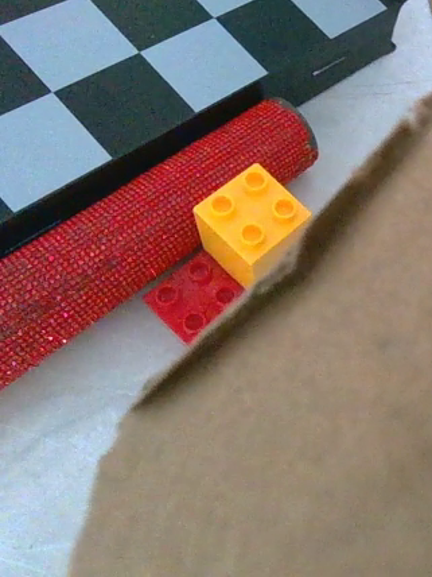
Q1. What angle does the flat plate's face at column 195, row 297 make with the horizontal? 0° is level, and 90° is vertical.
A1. 3°

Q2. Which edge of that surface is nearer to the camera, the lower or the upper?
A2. The lower edge

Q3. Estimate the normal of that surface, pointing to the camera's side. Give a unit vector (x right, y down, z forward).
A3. [-0.13, -0.32, -0.94]

